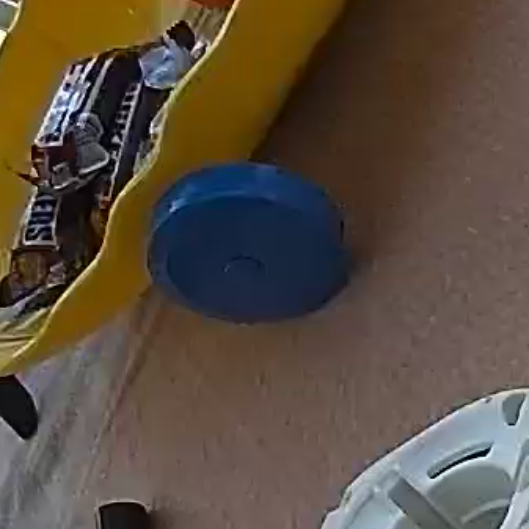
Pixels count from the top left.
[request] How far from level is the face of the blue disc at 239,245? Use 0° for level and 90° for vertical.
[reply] 79 deg
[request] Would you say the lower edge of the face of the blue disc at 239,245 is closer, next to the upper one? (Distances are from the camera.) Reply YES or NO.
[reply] NO
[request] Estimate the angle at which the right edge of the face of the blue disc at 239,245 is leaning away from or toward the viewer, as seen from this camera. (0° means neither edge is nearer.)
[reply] 7 deg toward
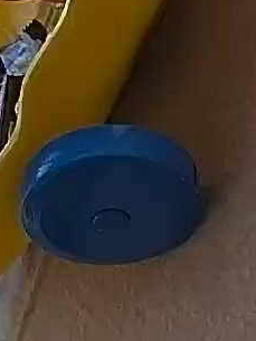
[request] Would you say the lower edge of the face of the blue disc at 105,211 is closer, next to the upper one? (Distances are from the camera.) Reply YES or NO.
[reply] NO
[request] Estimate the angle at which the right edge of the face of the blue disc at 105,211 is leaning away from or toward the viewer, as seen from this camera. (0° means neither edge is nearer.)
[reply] 2 deg away
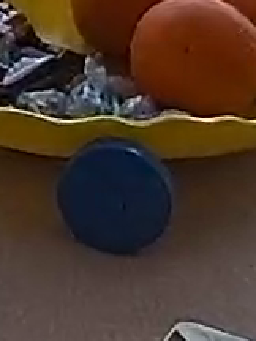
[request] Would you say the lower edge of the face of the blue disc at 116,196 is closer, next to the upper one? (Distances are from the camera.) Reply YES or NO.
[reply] NO
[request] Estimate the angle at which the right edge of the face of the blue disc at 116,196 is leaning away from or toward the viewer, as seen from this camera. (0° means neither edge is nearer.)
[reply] 10 deg toward
